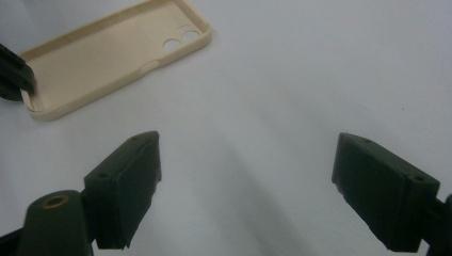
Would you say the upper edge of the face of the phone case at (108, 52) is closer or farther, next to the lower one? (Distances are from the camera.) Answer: Farther.
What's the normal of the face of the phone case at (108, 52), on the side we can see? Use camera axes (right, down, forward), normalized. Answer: (-0.01, -0.45, -0.89)
